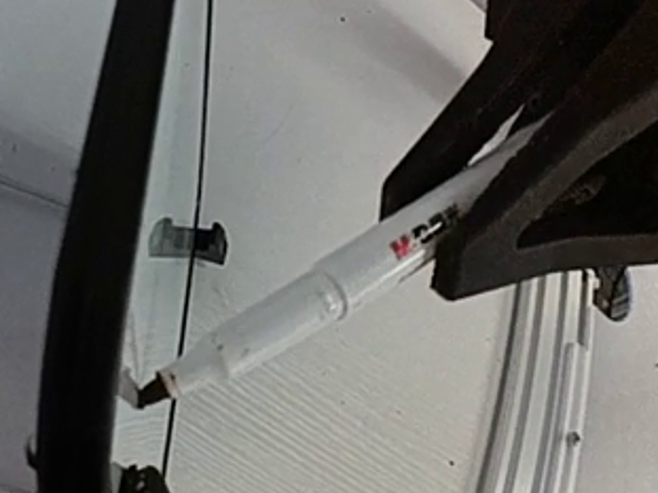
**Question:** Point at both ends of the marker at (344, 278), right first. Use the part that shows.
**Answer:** (537, 131) and (140, 410)

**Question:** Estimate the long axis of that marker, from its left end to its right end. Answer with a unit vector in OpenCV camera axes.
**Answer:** x=0.77, y=-0.52, z=0.36

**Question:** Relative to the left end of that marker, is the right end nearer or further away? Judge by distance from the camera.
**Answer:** further away

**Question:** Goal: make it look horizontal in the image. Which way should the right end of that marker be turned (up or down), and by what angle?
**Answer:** turn it down by 35°

